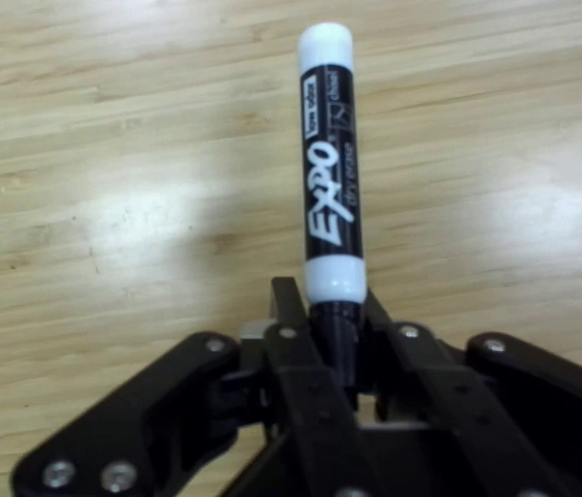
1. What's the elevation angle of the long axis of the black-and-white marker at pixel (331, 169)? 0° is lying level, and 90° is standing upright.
15°
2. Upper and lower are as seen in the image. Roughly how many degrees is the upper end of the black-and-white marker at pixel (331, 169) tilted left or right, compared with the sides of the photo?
Left by 2°
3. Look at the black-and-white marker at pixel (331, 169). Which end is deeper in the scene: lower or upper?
The upper end
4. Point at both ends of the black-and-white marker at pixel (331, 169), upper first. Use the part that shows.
(324, 22) and (336, 304)
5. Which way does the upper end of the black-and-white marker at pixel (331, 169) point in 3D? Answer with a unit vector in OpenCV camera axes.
(-0.02, -0.97, 0.24)
